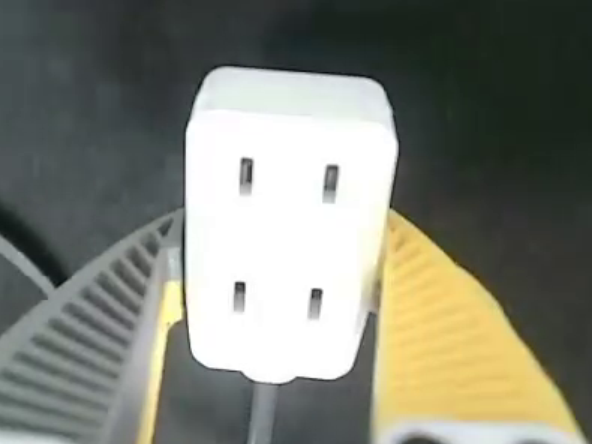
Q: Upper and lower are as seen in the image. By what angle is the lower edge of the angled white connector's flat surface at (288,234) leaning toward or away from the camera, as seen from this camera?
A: away by 38 degrees
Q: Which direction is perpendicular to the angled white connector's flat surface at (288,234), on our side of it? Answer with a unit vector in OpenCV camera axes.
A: (-0.01, 0.60, -0.80)
